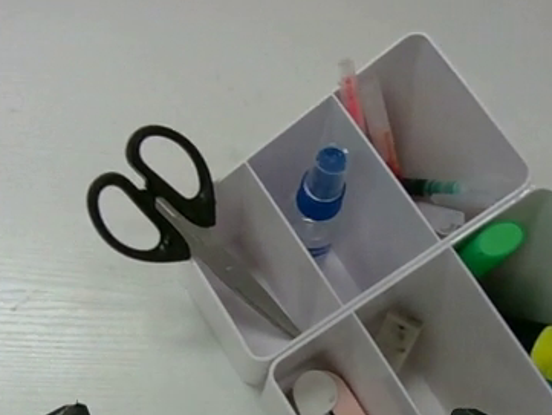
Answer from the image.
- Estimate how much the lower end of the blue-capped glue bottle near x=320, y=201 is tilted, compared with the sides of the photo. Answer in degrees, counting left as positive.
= 11
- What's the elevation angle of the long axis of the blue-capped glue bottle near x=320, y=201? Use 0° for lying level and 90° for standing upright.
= 78 degrees
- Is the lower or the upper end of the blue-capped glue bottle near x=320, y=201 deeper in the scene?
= The lower end
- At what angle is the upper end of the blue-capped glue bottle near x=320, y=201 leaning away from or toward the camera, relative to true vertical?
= Away from the camera by 10 degrees
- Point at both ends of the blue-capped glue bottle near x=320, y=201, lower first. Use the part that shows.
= x=310, y=257 and x=331, y=144
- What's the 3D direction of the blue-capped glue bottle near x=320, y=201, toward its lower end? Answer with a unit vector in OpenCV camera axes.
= (-0.06, 0.64, 0.77)
